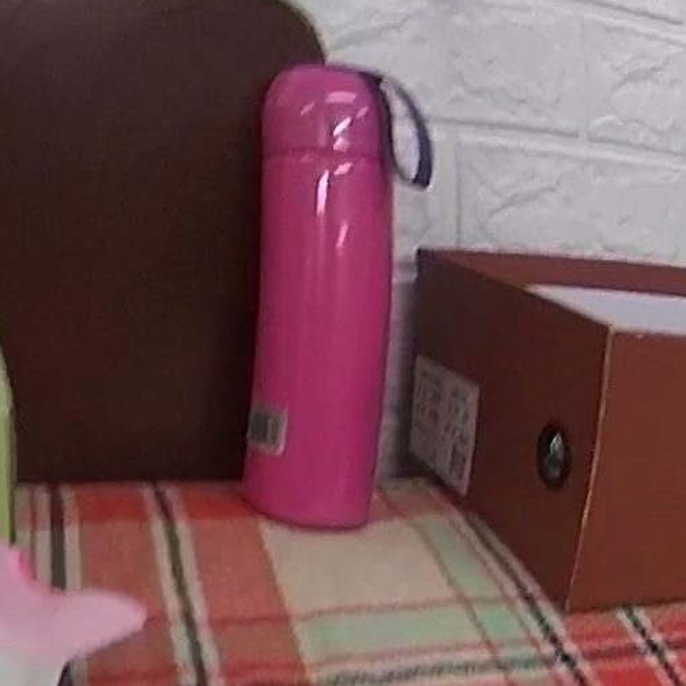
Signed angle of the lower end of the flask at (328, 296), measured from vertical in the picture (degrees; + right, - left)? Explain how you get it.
Ends: lower (298, 527); upper (334, 64)
Result: -4
